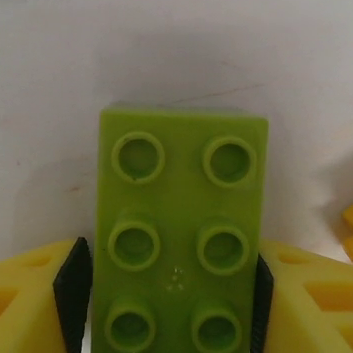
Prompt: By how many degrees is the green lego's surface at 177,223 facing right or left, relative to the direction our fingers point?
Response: right by 1 degree

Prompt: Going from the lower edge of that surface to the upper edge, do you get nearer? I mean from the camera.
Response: yes

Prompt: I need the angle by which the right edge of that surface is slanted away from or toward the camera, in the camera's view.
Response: away by 3 degrees

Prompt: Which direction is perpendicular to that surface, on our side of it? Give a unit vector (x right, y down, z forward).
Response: (0.05, 0.24, -0.97)

